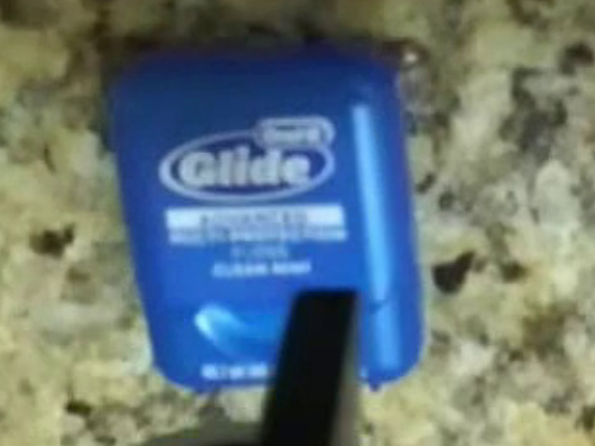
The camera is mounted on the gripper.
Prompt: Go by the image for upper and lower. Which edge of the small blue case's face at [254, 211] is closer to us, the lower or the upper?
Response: the upper edge

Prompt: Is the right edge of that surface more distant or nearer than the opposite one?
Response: nearer

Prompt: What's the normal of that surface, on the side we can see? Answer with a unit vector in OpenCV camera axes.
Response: (-0.18, 0.44, -0.88)

